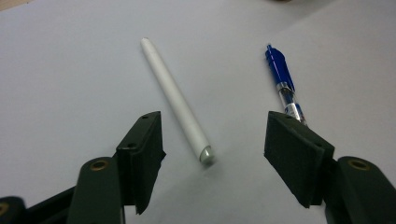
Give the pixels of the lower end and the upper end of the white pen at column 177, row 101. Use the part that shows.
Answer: column 209, row 161 and column 143, row 38
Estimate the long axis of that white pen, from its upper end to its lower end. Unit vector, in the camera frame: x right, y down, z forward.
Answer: [0.43, 0.73, -0.52]
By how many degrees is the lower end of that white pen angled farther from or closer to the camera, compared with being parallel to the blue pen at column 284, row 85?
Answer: 1 deg closer to the camera
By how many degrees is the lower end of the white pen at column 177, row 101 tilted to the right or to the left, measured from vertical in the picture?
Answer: 28 deg to the right
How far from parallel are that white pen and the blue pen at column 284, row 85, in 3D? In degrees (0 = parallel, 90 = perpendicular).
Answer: 24 deg
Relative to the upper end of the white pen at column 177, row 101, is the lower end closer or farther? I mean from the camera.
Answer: closer
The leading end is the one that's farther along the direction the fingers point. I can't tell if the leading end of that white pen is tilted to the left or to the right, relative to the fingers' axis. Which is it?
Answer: to the left
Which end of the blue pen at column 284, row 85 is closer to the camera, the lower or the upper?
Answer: the lower end
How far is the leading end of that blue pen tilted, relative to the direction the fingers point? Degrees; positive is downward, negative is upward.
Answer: -39
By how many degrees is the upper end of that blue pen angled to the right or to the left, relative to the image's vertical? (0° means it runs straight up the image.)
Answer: 19 deg to the left
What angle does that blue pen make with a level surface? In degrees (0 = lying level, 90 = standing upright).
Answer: 1 deg
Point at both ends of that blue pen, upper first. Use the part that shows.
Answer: column 270, row 44 and column 299, row 126
